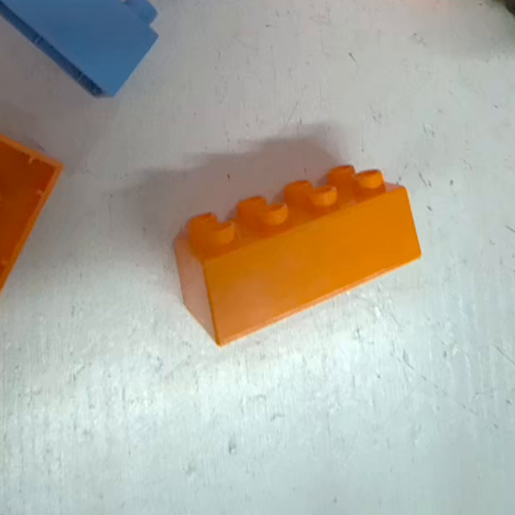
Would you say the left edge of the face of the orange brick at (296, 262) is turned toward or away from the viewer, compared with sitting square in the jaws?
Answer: Toward the viewer.
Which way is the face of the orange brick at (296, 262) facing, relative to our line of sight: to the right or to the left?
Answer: To the right.
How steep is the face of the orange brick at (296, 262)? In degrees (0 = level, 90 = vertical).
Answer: 0°.
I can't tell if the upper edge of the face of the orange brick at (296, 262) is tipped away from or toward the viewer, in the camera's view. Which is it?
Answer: Toward the viewer.
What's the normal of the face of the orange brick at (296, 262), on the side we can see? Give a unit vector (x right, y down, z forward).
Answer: x=0.37, y=0.20, z=-0.91
